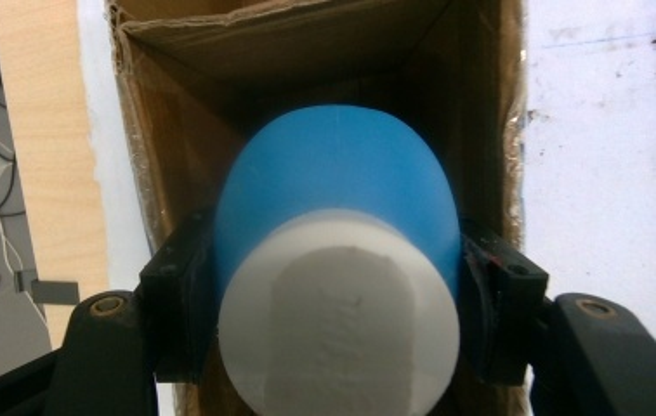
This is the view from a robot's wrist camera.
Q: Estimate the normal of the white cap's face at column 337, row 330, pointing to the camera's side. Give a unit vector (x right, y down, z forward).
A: [0.03, 0.07, -1.00]
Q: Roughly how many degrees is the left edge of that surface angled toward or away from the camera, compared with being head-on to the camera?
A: Toward the camera by 3°.
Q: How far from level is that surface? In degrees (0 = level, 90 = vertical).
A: 8°.
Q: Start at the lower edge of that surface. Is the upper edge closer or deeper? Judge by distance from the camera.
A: Closer.
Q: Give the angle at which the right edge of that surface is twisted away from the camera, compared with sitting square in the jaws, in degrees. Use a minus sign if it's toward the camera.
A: -4
